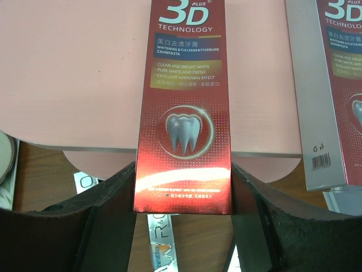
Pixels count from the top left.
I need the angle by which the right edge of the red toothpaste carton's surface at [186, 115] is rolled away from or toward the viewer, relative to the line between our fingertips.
4° away from the viewer
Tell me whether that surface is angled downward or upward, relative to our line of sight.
upward
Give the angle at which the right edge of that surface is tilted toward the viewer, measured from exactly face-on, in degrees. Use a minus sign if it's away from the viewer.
-4
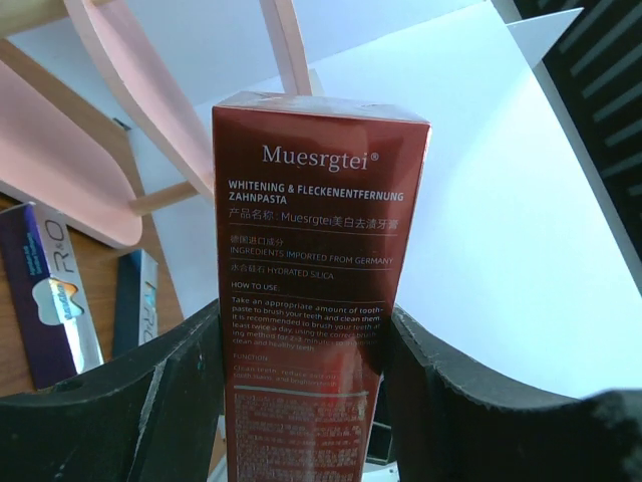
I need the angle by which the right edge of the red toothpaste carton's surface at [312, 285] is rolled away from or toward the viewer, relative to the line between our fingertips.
1° away from the viewer
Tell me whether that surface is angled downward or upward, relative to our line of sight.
downward
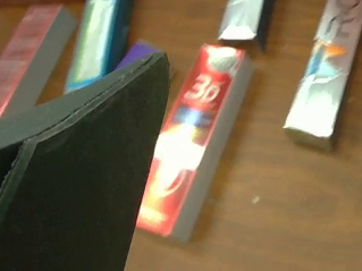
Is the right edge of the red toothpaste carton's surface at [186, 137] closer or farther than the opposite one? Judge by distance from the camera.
closer
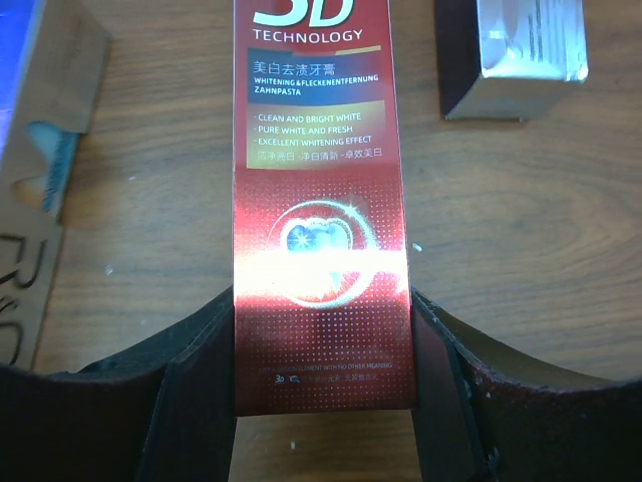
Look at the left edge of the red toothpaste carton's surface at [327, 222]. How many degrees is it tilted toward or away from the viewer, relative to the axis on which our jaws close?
2° toward the viewer
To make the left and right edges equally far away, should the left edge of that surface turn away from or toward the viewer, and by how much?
turn it 1° away from the viewer
